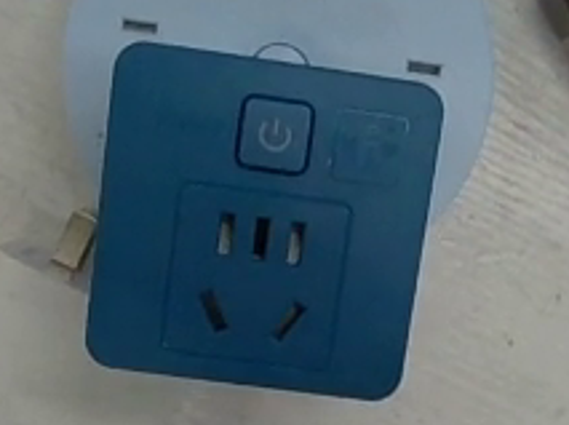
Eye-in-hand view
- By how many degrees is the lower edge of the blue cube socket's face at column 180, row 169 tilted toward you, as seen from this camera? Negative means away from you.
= -1
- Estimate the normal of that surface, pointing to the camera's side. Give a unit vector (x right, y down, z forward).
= x=0.02, y=0.06, z=-1.00
